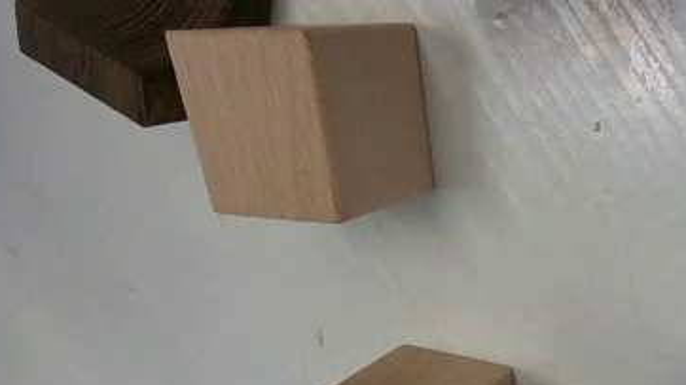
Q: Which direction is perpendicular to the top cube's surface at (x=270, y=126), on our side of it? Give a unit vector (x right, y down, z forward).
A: (-0.63, 0.22, -0.75)
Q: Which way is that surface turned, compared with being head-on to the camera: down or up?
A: down
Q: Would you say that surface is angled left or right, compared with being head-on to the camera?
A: left
